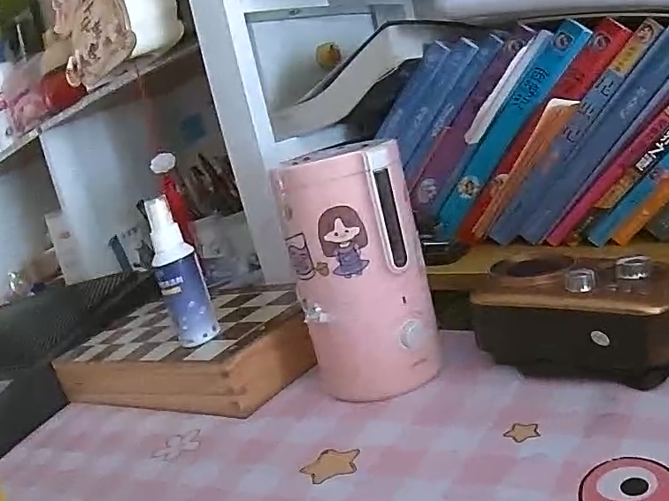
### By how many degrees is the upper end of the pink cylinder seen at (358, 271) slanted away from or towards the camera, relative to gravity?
away by 1 deg

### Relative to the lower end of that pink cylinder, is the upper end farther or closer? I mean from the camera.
closer

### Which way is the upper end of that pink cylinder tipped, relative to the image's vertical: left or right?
left

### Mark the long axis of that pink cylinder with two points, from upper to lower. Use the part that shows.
(331, 147) and (387, 397)

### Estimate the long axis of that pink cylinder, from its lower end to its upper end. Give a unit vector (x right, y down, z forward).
[-0.23, -0.95, -0.21]

